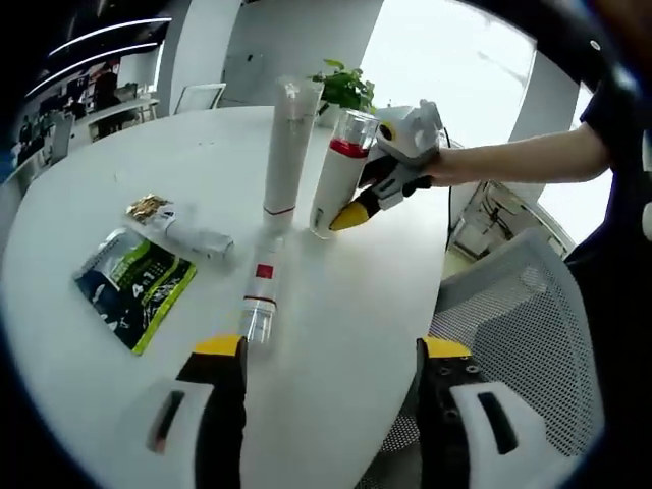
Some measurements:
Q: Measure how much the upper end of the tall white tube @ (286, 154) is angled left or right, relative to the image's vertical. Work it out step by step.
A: Ends: upper (299, 78); lower (279, 231)
Result: right by 8°
